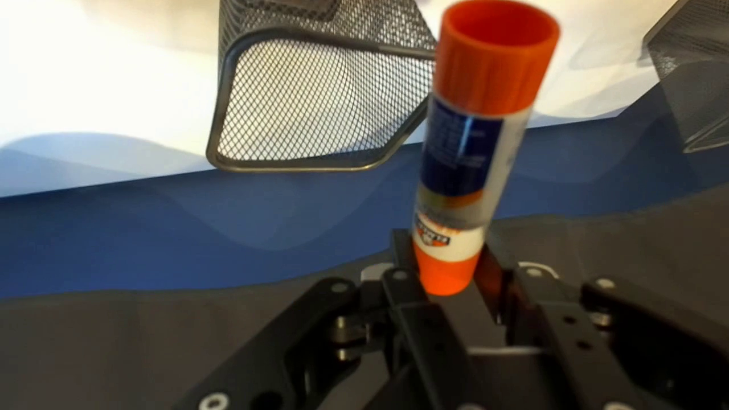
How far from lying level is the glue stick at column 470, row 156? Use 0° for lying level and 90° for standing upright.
22°
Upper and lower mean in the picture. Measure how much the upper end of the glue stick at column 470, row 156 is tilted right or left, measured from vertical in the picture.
Right by 16°
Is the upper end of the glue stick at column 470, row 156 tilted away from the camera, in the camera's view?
Nope
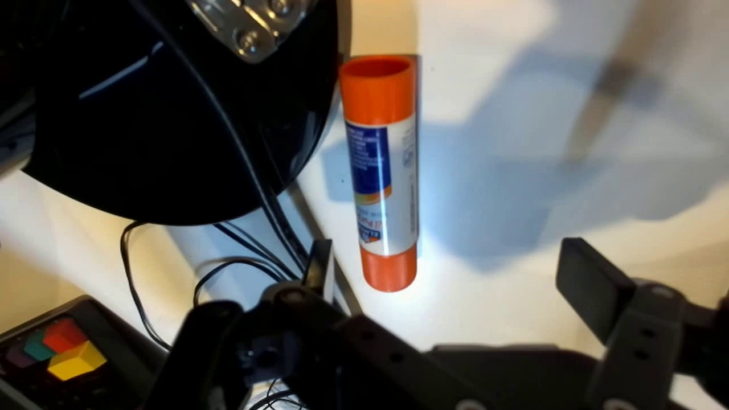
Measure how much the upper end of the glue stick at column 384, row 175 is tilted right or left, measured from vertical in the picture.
Left by 5°
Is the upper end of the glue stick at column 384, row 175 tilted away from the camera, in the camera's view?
Nope
